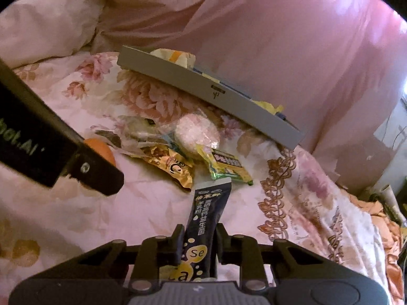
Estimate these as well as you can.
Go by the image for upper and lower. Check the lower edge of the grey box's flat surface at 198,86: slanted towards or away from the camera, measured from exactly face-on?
away from the camera

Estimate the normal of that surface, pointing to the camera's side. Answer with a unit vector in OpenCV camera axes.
[-0.20, 0.50, -0.84]

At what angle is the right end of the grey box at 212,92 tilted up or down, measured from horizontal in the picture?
27 degrees down

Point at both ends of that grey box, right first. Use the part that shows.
298,144 and 119,54

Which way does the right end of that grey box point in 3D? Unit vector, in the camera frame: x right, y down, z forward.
[0.89, 0.46, 0.07]

